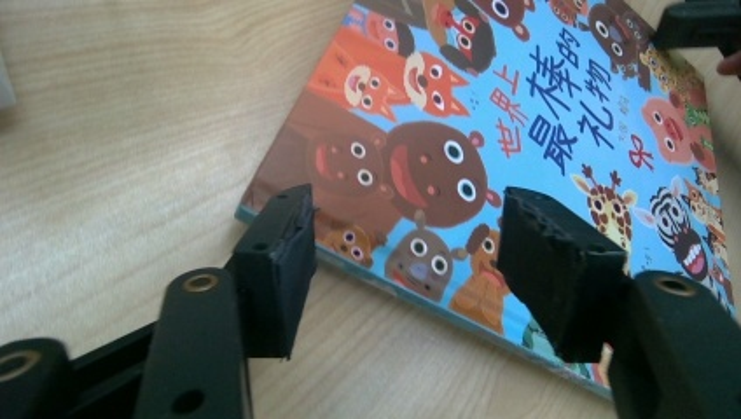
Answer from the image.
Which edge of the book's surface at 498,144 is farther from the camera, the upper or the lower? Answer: upper
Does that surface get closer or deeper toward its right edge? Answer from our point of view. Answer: deeper
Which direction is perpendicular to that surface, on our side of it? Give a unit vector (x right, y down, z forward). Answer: (0.43, -0.28, -0.86)
